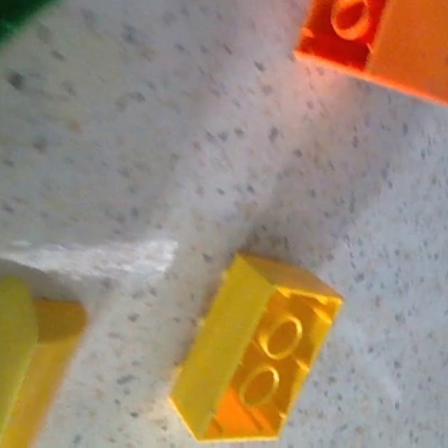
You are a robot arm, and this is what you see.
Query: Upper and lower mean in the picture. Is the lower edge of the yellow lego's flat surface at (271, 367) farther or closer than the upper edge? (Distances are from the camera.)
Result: farther
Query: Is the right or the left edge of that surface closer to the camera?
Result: the left edge
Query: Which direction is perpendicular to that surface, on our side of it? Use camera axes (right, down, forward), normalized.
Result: (0.46, 0.38, -0.80)
